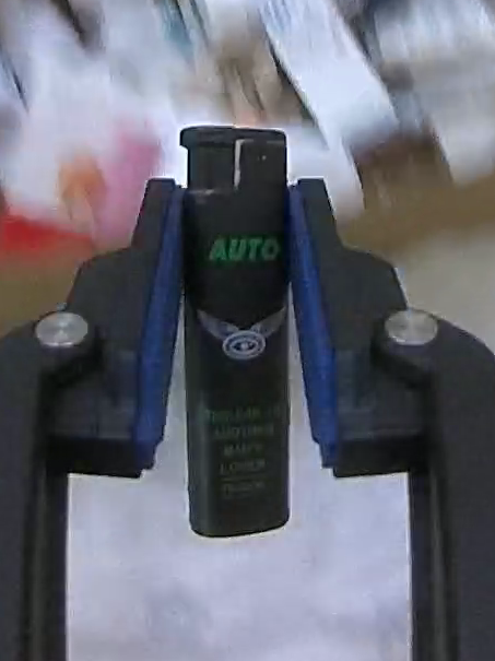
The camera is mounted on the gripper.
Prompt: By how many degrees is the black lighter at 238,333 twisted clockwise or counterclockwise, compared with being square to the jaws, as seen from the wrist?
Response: CCW by 2°.

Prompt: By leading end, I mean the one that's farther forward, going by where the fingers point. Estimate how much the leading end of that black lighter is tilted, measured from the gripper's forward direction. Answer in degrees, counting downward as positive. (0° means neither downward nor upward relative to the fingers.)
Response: -70

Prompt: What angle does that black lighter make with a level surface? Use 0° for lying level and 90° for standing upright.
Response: 32°.

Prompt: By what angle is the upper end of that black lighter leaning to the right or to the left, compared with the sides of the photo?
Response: Left by 1°.

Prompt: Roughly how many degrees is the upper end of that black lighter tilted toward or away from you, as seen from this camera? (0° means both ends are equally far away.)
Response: Toward by 25°.

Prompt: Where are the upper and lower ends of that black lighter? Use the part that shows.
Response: 233,127 and 242,537

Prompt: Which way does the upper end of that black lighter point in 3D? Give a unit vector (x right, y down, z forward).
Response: [-0.02, -0.93, -0.37]

